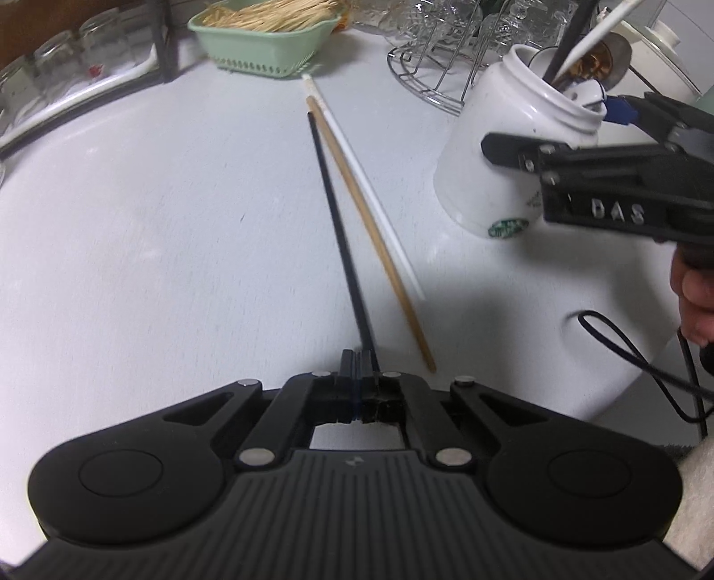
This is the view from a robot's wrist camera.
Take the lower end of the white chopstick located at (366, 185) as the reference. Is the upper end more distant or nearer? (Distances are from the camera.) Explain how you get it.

Ends: upper (305, 73); lower (423, 302)
Axis, lower to upper (right, down, forward): [-0.36, -0.88, 0.32]
Result: more distant

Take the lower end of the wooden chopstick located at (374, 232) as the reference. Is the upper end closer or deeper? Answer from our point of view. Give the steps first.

Ends: upper (309, 96); lower (434, 372)
Axis, lower to upper (right, down, forward): [-0.34, -0.88, 0.33]
Result: deeper

